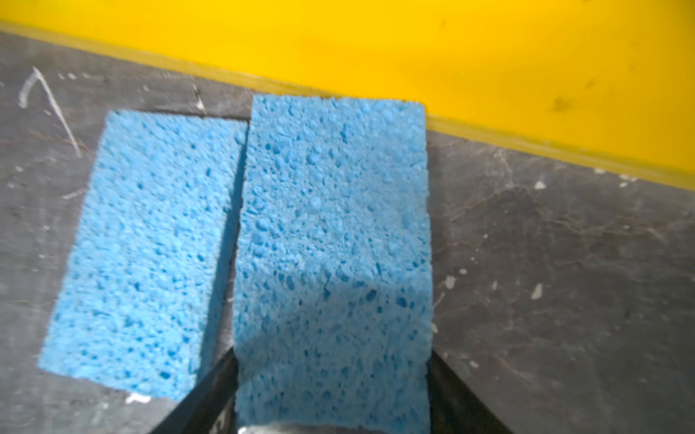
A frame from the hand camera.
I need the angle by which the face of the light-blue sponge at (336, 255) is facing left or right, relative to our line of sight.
0 degrees
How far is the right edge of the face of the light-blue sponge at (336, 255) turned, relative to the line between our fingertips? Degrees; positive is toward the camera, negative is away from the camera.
2
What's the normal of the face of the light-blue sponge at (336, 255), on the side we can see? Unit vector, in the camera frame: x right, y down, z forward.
[0.04, -0.26, -0.96]
